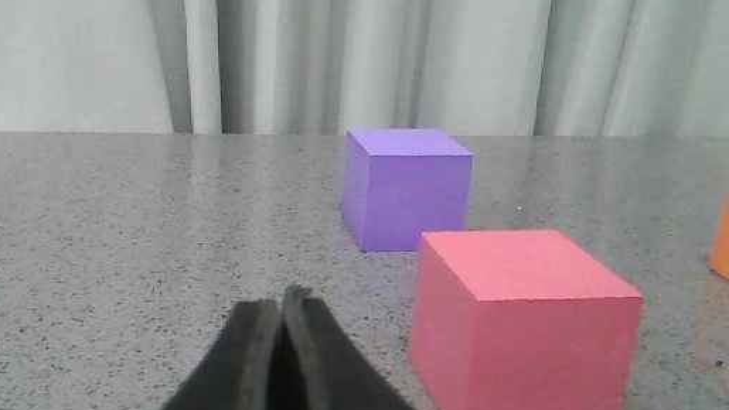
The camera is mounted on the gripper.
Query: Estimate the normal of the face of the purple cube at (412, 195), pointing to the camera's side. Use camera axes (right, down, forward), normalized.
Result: [0.22, 0.36, -0.91]
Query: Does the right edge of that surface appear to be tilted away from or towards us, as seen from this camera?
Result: away from us
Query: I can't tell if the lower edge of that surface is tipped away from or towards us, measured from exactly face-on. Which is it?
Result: away from us
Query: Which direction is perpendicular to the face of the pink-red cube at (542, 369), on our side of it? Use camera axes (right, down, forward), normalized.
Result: [0.23, 0.36, -0.91]
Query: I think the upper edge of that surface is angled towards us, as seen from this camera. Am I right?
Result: yes
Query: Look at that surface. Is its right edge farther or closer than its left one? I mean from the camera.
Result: farther
